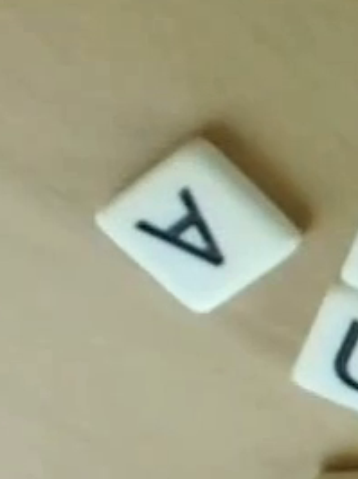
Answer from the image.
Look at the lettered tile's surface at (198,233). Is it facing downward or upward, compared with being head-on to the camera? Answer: Down.
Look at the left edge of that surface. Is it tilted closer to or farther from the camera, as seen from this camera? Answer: Farther.
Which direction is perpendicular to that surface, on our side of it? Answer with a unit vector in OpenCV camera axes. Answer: [-0.38, 0.47, -0.80]
